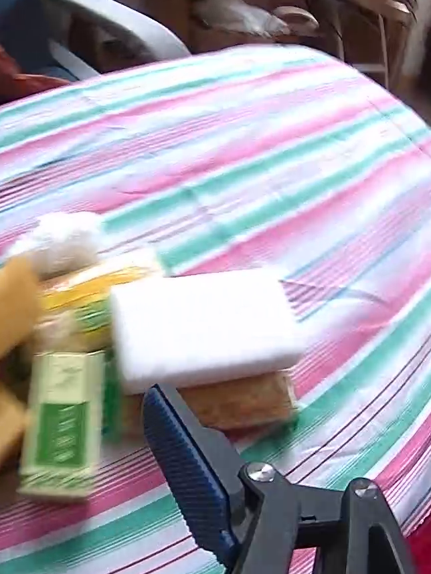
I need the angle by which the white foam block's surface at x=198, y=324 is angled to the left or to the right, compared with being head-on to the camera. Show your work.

Normal (right, down, forward): [0.21, -0.60, -0.78]
Result: 13 degrees to the right

